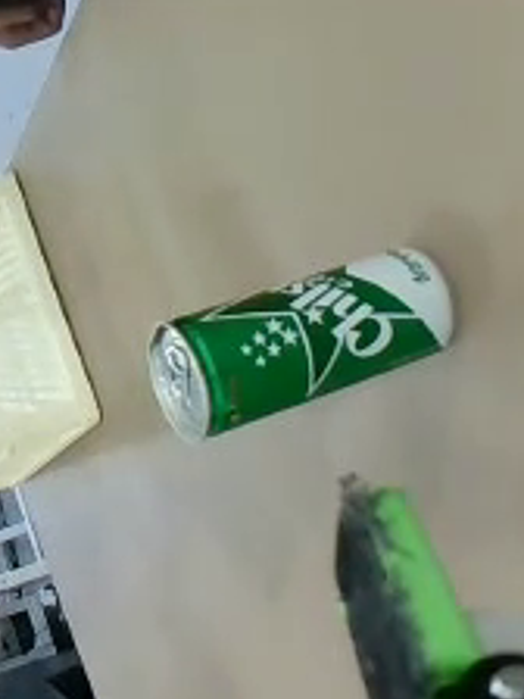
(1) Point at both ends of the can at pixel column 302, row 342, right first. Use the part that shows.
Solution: column 447, row 288 and column 156, row 394
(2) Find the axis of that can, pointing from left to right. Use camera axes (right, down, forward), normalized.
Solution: [0.83, -0.29, 0.47]
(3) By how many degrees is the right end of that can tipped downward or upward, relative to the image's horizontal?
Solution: 20 deg upward
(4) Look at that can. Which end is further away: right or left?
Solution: the right end
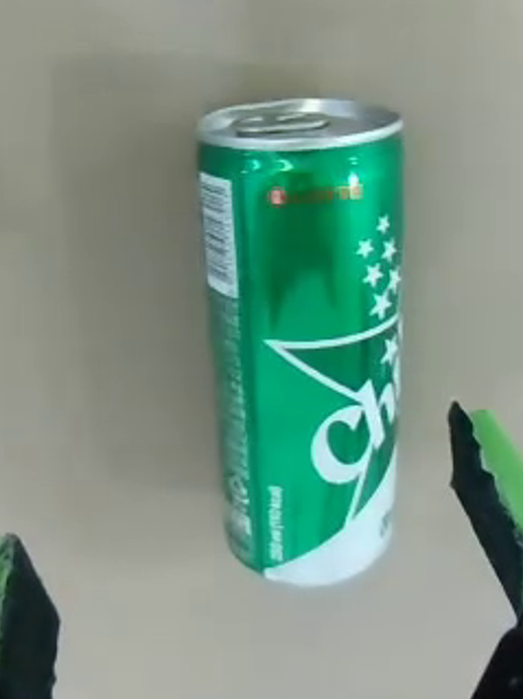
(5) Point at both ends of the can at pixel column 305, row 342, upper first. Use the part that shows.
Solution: column 289, row 99 and column 313, row 585
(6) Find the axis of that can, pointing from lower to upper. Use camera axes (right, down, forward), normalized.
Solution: [-0.07, -0.89, -0.44]
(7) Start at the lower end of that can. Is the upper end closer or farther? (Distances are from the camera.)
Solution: closer
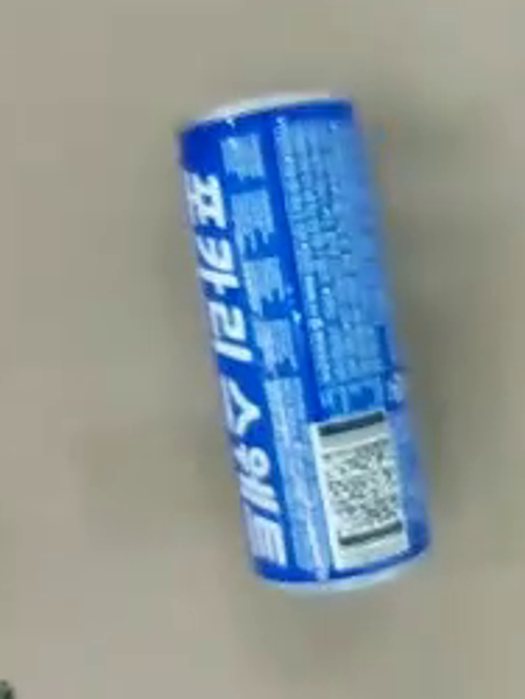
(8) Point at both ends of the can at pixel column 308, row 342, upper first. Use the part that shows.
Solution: column 267, row 100 and column 346, row 585
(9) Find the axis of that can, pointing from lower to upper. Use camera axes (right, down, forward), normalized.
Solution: [-0.16, -0.98, -0.07]
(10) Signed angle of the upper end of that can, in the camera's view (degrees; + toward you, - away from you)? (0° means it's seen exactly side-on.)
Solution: 4
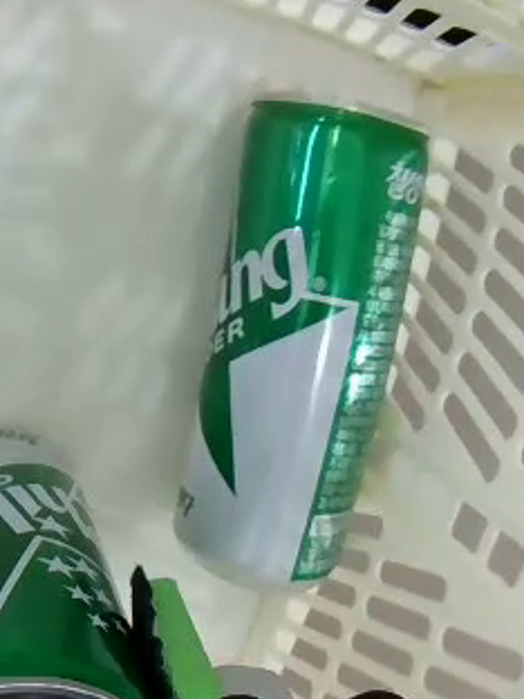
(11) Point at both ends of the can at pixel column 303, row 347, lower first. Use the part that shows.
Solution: column 253, row 585 and column 334, row 105
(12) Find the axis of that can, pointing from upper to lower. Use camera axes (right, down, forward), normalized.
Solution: [-0.17, 0.98, 0.13]
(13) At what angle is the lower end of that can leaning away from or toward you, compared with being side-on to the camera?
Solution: 7 deg away from me
